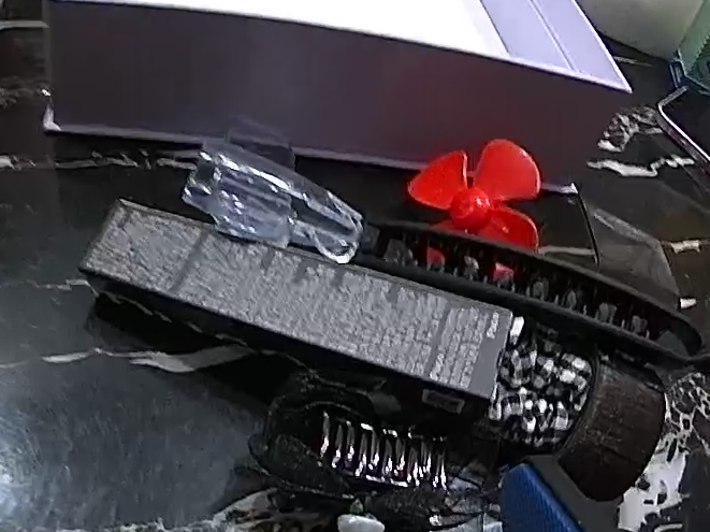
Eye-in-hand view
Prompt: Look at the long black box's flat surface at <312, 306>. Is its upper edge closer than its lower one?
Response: no

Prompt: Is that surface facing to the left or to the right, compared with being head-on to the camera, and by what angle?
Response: 3 deg left

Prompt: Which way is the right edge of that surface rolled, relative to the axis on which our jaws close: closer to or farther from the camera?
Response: closer

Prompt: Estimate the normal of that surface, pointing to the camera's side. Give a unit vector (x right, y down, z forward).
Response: (0.00, -0.50, -0.87)

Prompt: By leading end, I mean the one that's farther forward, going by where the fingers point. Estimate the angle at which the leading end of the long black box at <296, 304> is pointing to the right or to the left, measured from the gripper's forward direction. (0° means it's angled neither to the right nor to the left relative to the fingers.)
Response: 65 deg left

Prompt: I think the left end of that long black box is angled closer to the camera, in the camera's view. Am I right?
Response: no

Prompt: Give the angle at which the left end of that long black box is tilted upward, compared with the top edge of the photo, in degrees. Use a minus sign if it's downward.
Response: 16

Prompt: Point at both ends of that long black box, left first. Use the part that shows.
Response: <87, 242> and <504, 365>

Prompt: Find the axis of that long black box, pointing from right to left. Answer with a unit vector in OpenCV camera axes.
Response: (-0.95, -0.26, 0.16)

